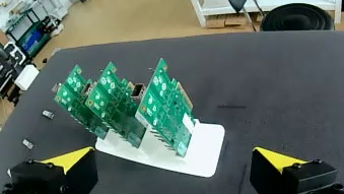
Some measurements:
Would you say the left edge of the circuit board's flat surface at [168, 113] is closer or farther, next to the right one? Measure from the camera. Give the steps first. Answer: Normal (right, down, forward): [0.86, 0.03, -0.51]
Result: closer
